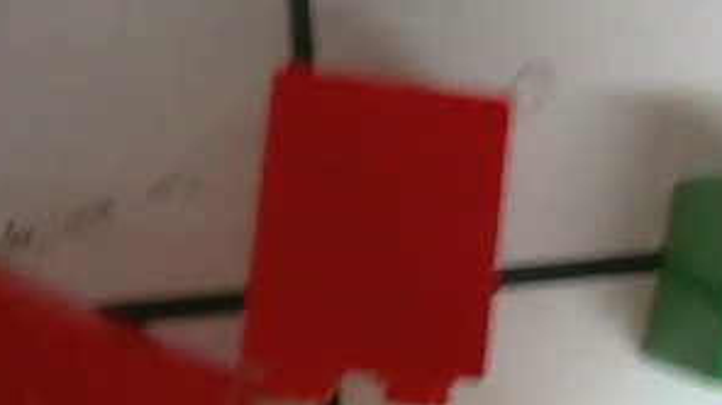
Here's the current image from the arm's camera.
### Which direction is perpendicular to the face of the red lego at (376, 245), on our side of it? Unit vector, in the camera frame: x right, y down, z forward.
(0.04, -0.02, -1.00)

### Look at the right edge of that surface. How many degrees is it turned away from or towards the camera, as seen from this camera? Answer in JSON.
{"direction": "away", "degrees": 3}

